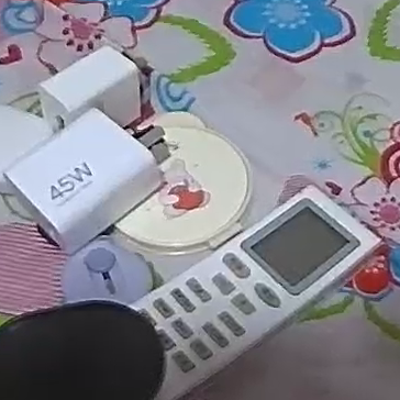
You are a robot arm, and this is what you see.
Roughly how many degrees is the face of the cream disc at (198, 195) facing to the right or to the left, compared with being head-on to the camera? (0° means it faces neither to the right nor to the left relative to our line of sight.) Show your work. Normal (right, down, forward): x=-0.04, y=-0.57, z=-0.82
Result: left by 3°
